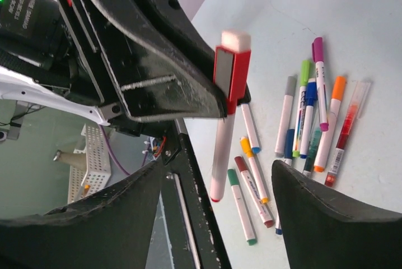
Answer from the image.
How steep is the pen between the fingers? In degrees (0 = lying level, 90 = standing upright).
31 deg
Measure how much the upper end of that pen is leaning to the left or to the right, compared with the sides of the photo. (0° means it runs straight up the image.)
right by 8 deg
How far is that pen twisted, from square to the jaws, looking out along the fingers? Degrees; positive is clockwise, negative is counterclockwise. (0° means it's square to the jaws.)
6
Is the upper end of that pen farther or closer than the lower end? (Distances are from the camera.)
closer
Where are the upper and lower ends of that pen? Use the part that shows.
x=238, y=31 and x=215, y=202
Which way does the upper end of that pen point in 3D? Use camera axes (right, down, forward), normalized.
(0.05, -0.78, -0.63)
